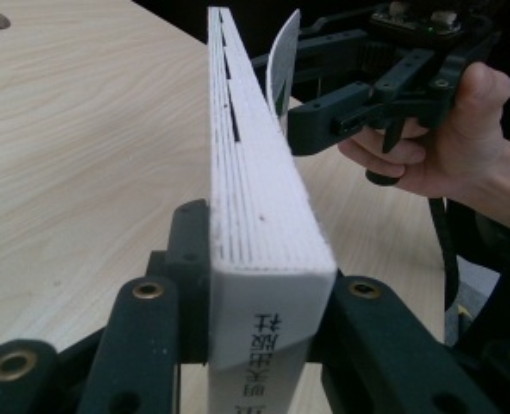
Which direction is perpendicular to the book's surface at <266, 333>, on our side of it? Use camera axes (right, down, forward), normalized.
(0.12, 0.58, -0.81)

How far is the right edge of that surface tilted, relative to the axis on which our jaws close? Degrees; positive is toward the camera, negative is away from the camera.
0

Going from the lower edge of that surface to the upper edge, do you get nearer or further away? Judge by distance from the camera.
nearer

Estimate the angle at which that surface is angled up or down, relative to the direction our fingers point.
17° down

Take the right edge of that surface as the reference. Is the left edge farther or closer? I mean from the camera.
closer

